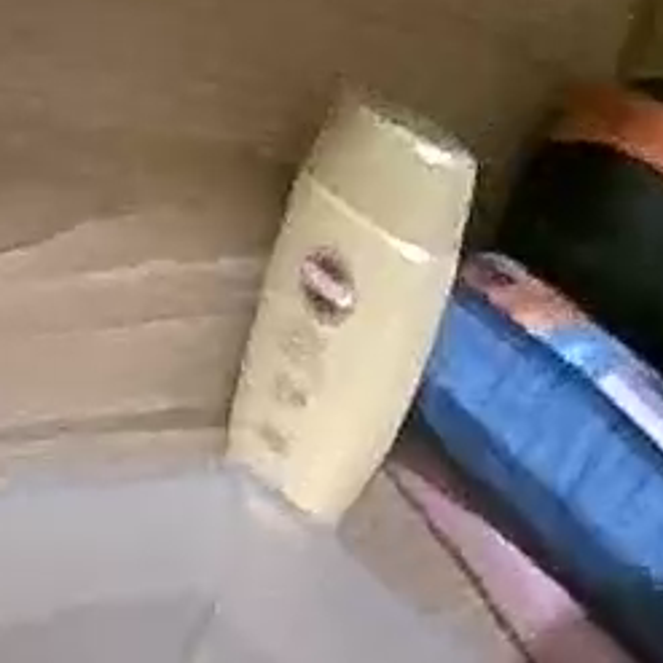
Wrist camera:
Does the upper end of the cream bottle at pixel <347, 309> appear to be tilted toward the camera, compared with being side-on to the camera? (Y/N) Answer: Y
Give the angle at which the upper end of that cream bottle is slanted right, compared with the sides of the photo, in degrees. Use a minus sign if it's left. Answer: 16
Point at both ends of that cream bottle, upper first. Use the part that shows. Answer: <400, 109> and <284, 507>
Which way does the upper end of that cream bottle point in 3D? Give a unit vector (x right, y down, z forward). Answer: x=0.33, y=-0.89, z=-0.33
